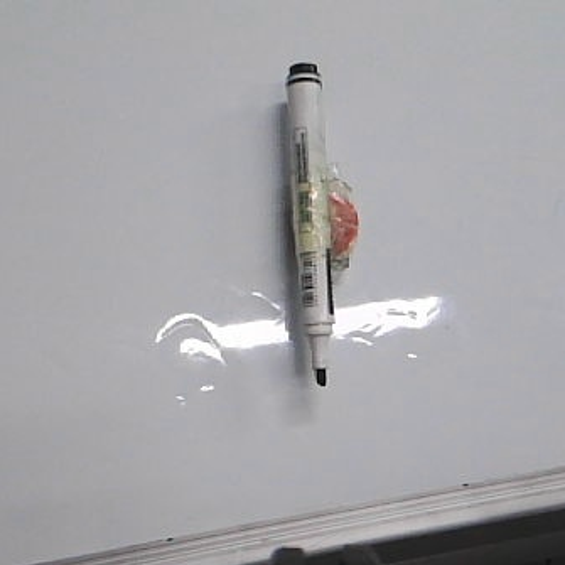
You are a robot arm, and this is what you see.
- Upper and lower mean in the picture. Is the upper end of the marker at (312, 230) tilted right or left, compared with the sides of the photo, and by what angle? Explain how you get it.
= Ends: upper (303, 63); lower (320, 385)
Result: Left by 3°.
